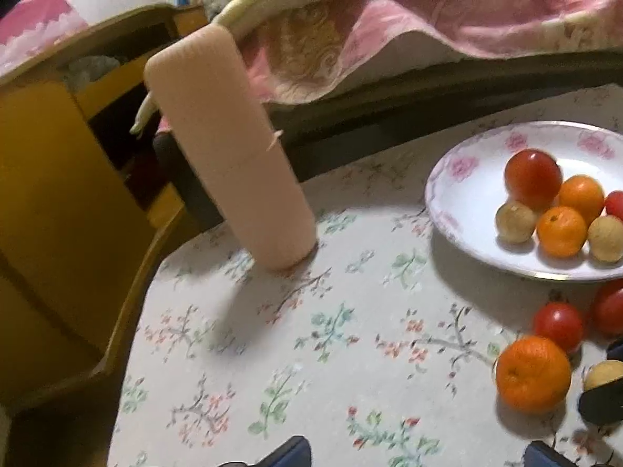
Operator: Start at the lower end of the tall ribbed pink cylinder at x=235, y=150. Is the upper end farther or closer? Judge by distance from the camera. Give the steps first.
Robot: Ends: upper x=181, y=39; lower x=296, y=262
Axis, lower to upper (right, down, forward): x=-0.37, y=-0.74, z=-0.57
Result: closer
